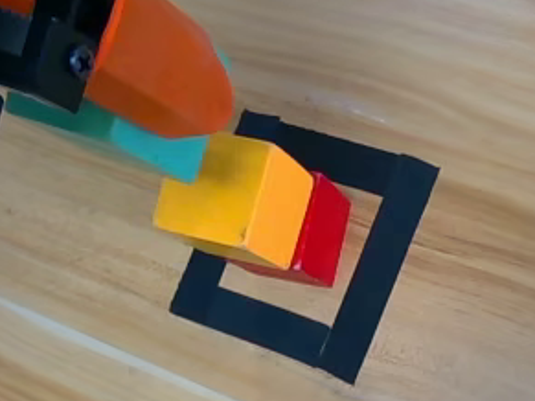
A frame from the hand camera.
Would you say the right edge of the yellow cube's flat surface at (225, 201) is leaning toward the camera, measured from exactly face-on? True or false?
True.
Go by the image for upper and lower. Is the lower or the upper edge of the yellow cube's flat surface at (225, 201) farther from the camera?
Upper.
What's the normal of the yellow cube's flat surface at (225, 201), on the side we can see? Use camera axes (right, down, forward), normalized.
(-0.43, -0.29, -0.86)
